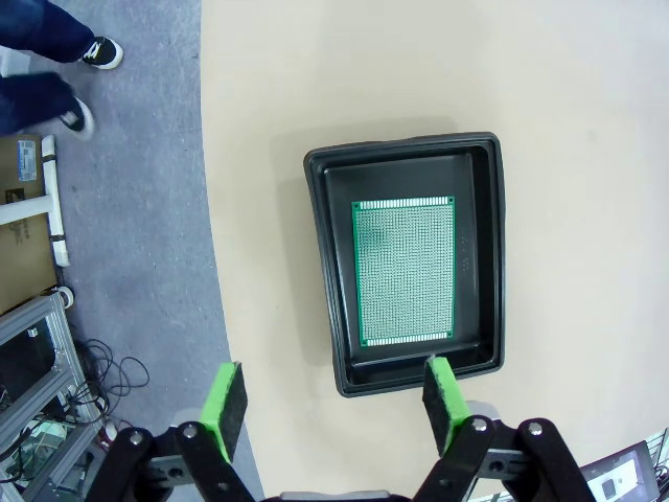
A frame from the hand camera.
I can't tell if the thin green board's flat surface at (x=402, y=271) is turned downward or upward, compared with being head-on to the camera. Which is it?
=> downward
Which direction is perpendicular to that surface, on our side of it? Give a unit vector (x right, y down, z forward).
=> (0.02, 0.24, -0.97)
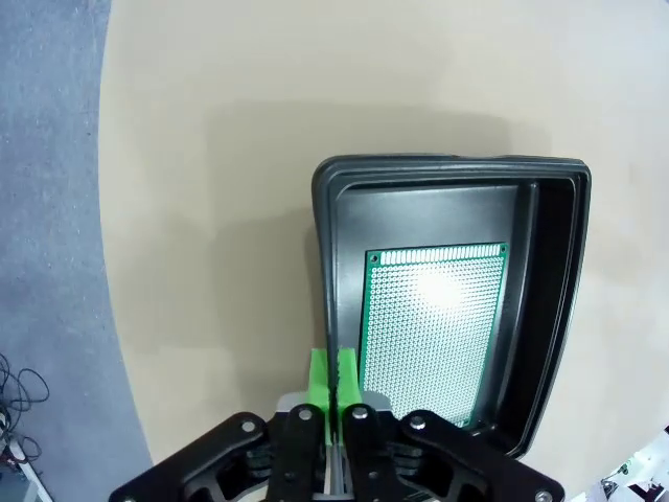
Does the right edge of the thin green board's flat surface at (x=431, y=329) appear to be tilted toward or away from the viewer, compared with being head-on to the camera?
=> away from the viewer
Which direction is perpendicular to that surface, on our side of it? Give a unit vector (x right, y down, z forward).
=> (0.26, 0.27, -0.93)
